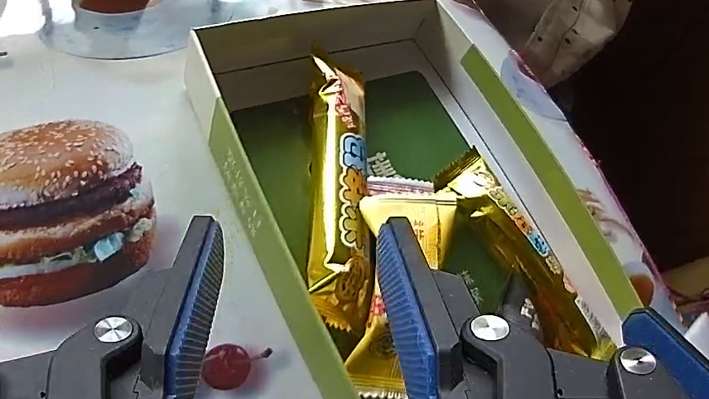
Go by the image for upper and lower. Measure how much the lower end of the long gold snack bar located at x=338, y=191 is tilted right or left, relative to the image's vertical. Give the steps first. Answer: Ends: lower x=337, y=331; upper x=337, y=51
Result: 0 degrees
